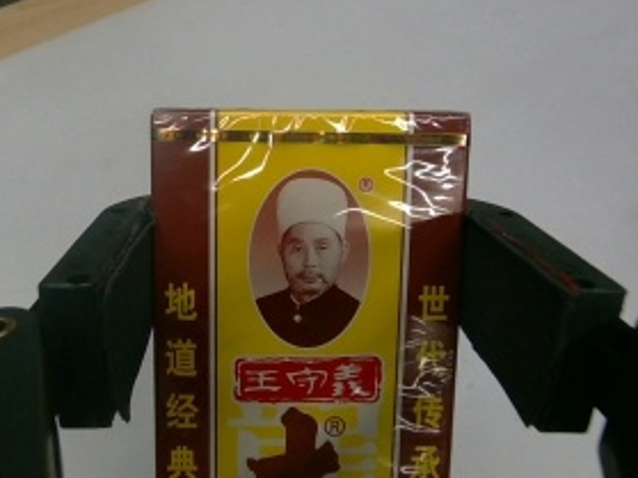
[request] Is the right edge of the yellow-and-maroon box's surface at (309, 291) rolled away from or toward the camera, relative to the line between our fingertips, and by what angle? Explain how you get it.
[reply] Normal (right, down, forward): x=0.14, y=0.15, z=-0.98
Line between the fingertips: x=0.99, y=0.00, z=0.12
Result: 1° away from the camera.
